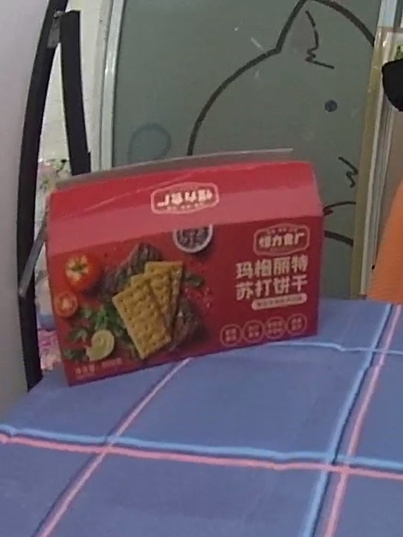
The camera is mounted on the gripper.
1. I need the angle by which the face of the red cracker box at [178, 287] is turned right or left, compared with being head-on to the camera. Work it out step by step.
Normal (right, down, forward): [0.15, 0.21, -0.97]
Result: 7 degrees right.
